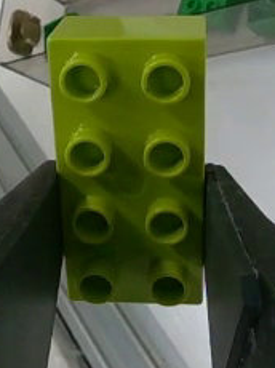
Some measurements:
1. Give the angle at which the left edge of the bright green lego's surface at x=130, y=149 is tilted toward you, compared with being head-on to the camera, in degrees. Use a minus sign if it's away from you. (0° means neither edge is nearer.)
-7
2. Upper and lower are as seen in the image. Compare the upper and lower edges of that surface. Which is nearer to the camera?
Upper.
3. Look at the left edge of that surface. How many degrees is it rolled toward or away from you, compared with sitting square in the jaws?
4 degrees away.
